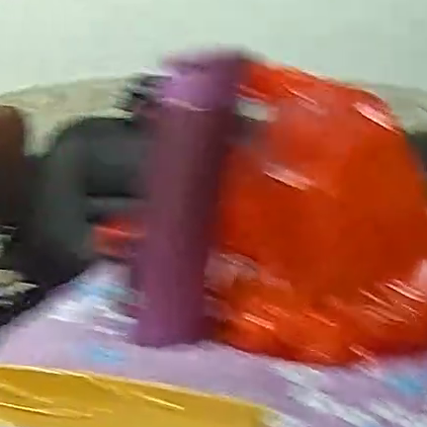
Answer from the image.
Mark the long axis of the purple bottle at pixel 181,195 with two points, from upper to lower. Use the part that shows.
210,50 and 164,345
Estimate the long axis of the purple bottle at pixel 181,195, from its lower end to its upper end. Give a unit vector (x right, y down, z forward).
x=0.11, y=-0.99, z=-0.06
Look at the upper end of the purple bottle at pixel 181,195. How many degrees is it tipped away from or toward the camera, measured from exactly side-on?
Toward the camera by 2°
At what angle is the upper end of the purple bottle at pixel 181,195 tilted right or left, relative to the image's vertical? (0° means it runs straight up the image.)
Right by 9°
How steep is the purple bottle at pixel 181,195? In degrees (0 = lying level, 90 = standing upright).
81°
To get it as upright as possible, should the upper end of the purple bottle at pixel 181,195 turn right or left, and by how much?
Turn it left by 3°
